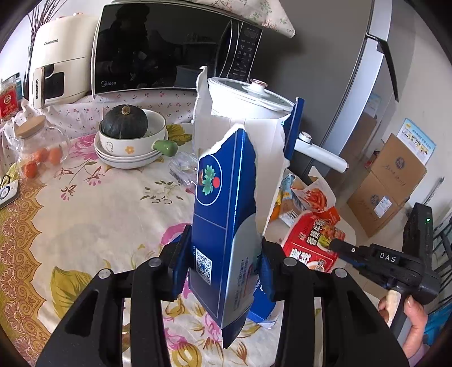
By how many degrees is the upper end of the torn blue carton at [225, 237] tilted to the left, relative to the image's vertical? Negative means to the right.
-2

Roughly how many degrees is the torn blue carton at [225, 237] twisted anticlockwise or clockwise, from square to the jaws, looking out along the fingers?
Clockwise by 1°

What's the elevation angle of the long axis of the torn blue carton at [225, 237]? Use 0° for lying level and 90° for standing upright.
51°

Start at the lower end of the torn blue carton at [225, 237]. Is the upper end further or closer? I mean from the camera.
Closer

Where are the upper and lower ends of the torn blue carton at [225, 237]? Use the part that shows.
[227, 123] and [221, 347]

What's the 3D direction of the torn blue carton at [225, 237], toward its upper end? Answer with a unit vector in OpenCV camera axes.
x=0.02, y=-1.00, z=-0.09

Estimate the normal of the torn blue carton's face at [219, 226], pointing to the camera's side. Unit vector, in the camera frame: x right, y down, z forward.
x=-0.70, y=0.01, z=-0.72

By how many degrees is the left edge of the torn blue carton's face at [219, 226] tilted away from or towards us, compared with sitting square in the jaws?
Away from us by 46°

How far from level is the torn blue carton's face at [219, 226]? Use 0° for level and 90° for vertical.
74°

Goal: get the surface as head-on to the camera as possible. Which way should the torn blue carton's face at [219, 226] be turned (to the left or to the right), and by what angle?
Turn it to the right by 47°

